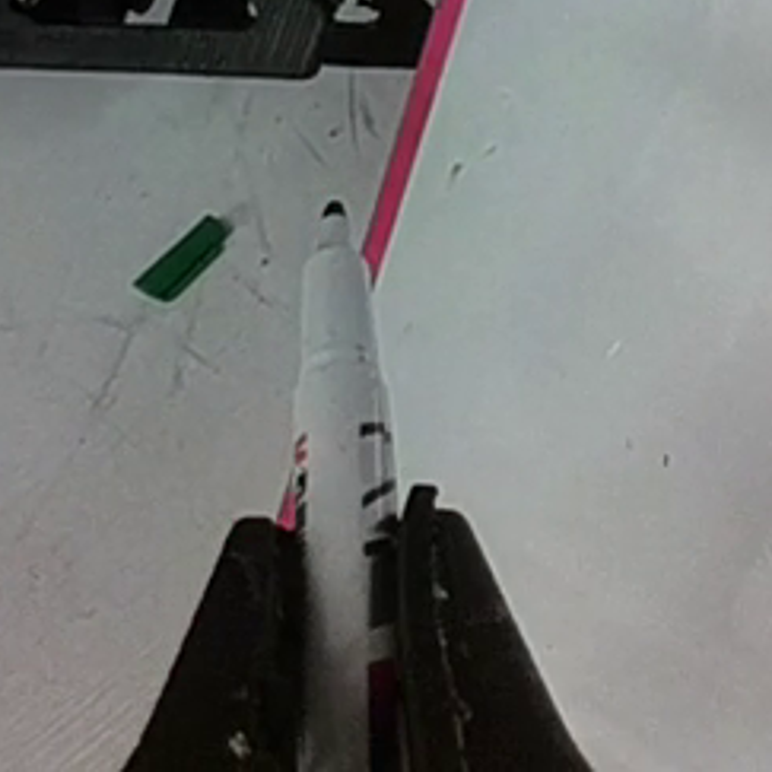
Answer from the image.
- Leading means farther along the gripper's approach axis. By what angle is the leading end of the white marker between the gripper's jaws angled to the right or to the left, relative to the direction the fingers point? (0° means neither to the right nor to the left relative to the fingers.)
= 1° left.
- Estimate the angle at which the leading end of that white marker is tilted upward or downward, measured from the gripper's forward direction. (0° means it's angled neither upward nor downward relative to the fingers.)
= 4° down.
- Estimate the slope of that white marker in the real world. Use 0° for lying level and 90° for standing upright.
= 24°.
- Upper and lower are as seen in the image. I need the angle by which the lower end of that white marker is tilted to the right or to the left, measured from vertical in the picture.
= 1° right.
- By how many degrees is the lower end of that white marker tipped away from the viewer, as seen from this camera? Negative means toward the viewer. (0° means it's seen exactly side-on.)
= -46
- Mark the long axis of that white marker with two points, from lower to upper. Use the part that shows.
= (x=354, y=770) and (x=340, y=204)
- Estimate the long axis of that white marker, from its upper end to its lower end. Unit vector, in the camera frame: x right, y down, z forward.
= x=0.05, y=0.67, z=-0.74
